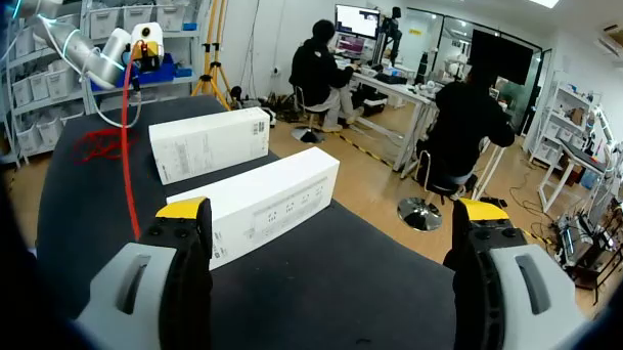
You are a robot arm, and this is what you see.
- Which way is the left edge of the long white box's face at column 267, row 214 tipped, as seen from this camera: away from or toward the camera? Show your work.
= Normal (right, down, forward): x=0.70, y=0.50, z=-0.52
Result: toward the camera
